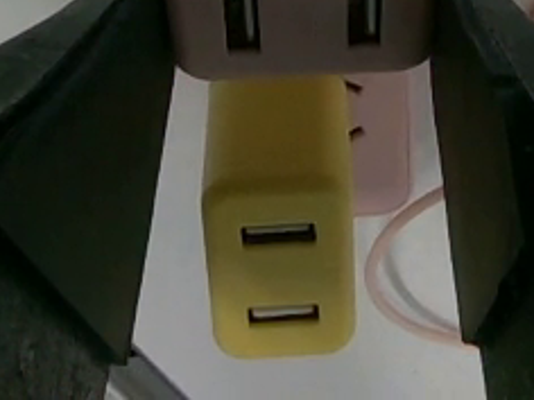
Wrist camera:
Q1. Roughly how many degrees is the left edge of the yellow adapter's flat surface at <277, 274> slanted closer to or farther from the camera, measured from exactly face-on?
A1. 1° farther.

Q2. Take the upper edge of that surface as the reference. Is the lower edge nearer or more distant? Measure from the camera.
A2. More distant.

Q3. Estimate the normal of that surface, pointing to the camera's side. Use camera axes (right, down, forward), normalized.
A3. [-0.02, 0.63, -0.78]

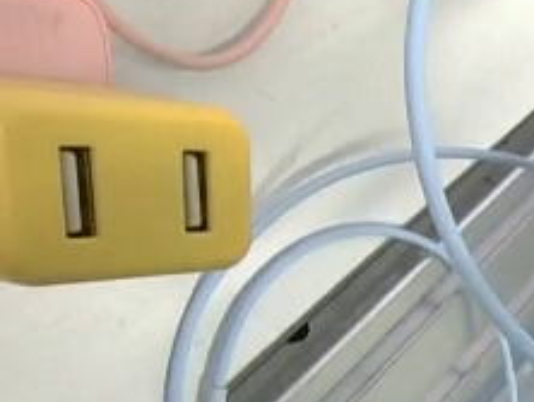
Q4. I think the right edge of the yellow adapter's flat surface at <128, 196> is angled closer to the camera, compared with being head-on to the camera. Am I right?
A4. Nope.

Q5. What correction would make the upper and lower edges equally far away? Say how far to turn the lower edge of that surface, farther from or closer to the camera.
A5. Turn it 7° closer to the camera.

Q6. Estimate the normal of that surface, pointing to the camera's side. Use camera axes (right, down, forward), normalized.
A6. [0.65, 0.11, -0.75]

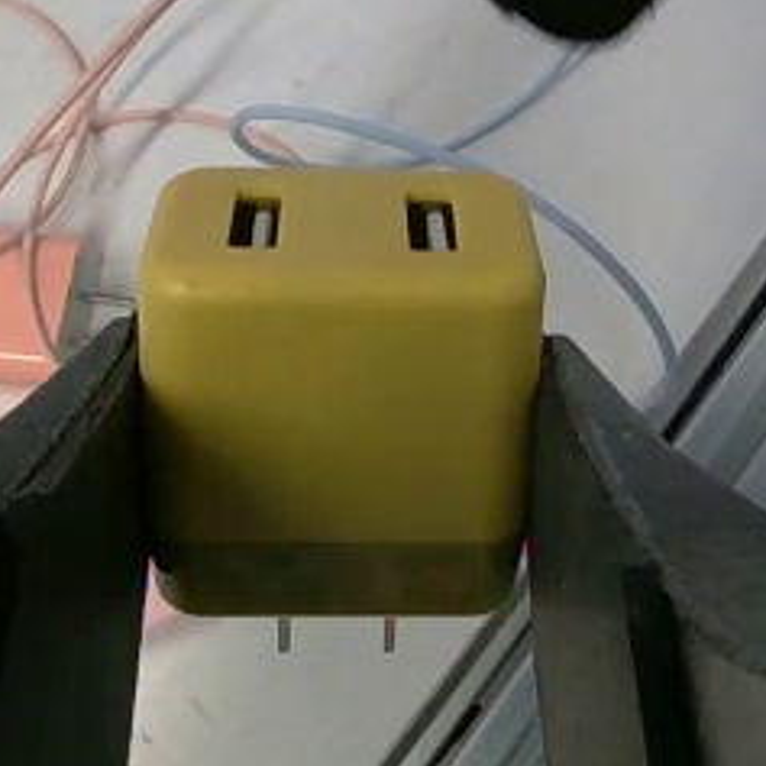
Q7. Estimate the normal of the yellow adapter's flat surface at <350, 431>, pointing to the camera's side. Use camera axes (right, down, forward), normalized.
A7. [-0.02, 0.52, -0.86]

